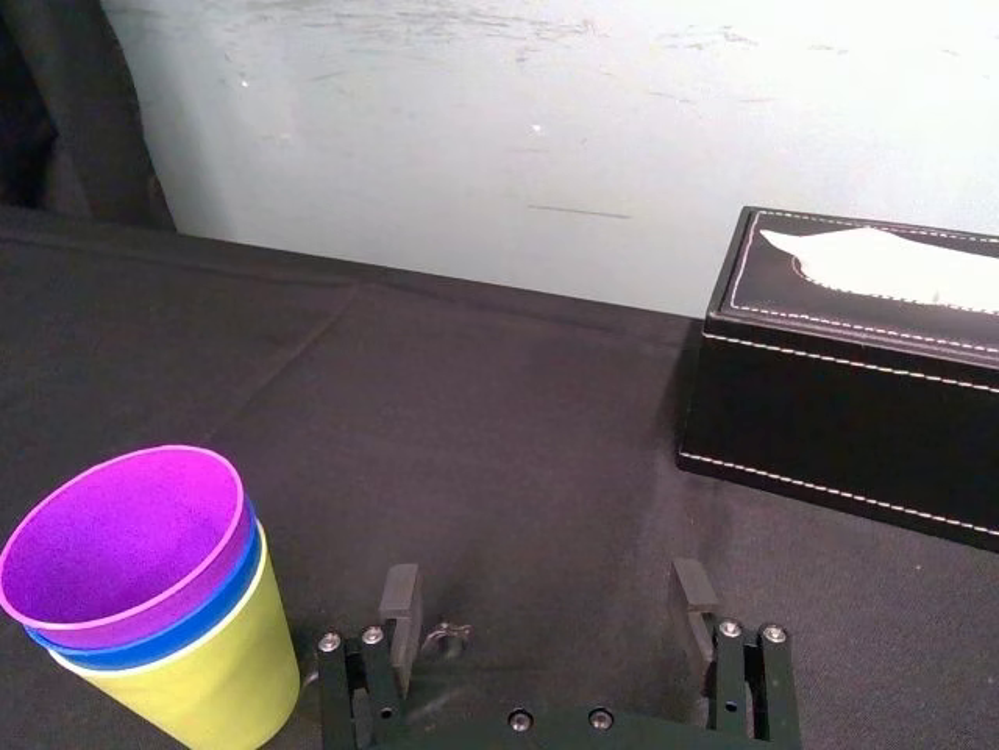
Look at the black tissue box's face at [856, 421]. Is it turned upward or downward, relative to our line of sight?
Down
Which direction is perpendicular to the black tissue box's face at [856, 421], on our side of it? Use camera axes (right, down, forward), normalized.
(-0.41, 0.58, -0.70)
